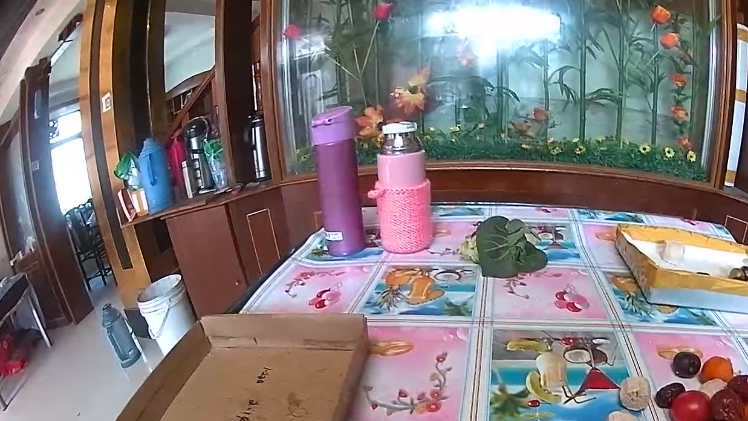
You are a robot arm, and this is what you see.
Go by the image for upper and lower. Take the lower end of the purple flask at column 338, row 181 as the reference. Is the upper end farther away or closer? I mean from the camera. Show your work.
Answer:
Ends: upper column 332, row 107; lower column 348, row 255
Axis, lower to upper (right, down, forward): x=-0.12, y=-0.96, z=-0.26
Result: Closer.
